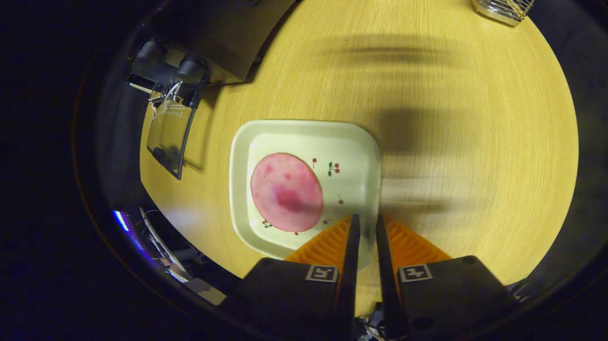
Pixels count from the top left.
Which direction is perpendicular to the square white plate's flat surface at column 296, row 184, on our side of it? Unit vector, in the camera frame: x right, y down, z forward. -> x=-0.46, y=0.05, z=-0.89
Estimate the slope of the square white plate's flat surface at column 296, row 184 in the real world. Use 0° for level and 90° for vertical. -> 1 deg
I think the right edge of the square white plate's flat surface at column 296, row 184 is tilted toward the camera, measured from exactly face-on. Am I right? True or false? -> true
